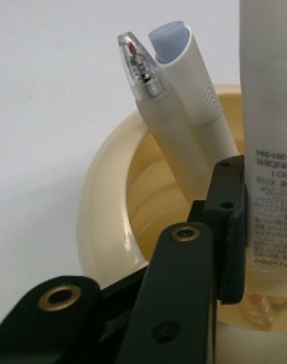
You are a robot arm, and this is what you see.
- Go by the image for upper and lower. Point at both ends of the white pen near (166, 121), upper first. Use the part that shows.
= (124, 33) and (204, 198)
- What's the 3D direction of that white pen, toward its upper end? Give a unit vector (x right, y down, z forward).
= [-0.43, -0.74, -0.52]
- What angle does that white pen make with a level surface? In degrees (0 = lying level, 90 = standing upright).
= 53 degrees.
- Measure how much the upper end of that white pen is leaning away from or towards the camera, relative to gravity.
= 22 degrees away.
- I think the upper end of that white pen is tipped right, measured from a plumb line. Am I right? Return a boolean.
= False
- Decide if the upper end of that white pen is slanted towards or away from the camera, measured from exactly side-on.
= Towards.
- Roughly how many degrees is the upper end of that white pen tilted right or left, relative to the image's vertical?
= 26 degrees left.
